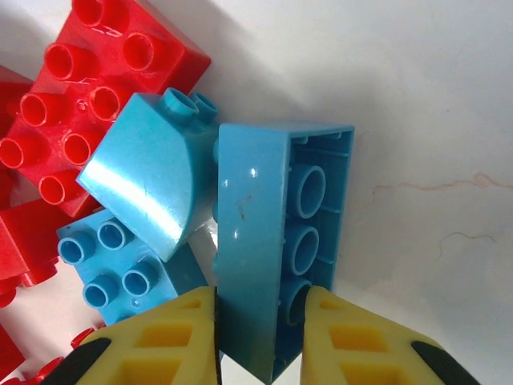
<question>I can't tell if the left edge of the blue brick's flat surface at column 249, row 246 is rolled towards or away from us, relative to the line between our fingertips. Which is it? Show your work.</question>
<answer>Normal (right, down, forward): (-0.44, 0.23, -0.87)
Line between the fingertips: (1.00, 0.01, 0.00)
Result: Away</answer>
